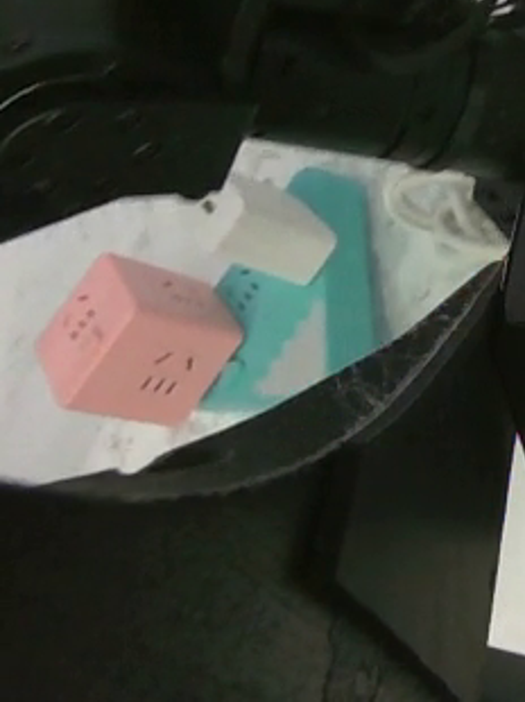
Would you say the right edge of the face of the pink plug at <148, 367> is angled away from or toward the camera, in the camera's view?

away

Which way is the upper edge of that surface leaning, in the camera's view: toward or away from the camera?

toward

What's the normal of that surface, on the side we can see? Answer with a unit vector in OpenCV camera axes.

[0.35, 0.53, -0.77]

